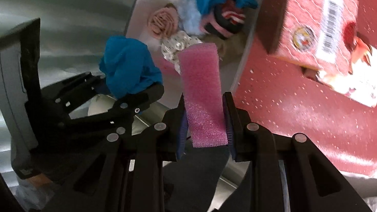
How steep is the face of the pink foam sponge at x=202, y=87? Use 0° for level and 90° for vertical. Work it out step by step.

Normal (right, down, forward): x=-0.20, y=0.42, z=-0.89
Up: x=-0.42, y=0.28, z=-0.86
Result: 15°

